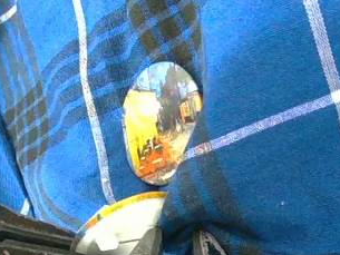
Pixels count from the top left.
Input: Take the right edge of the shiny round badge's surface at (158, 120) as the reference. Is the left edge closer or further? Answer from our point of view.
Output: Further.
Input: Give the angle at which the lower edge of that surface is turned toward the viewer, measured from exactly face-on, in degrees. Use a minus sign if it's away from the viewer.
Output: 9
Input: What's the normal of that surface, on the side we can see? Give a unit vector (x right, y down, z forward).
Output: x=-0.62, y=-0.11, z=-0.77
